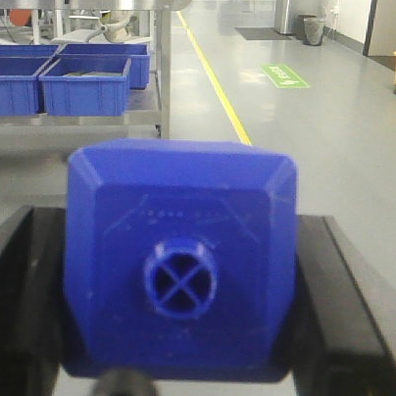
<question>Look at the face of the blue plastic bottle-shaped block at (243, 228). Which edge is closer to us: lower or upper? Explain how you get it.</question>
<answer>Normal (right, down, forward): (0.06, 0.29, -0.96)
Result: The upper edge</answer>
